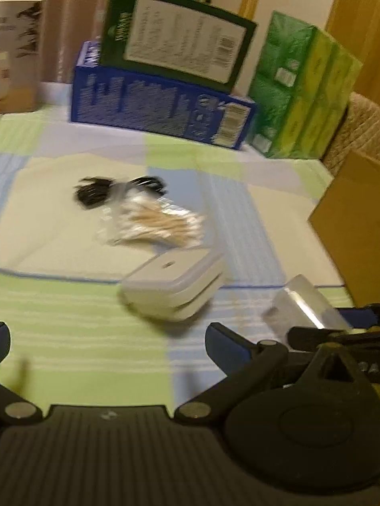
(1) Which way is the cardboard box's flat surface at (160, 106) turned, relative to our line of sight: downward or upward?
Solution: down
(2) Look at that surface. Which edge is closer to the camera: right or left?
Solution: left
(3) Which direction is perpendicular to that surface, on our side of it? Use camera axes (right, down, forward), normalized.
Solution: (0.21, 0.75, -0.63)
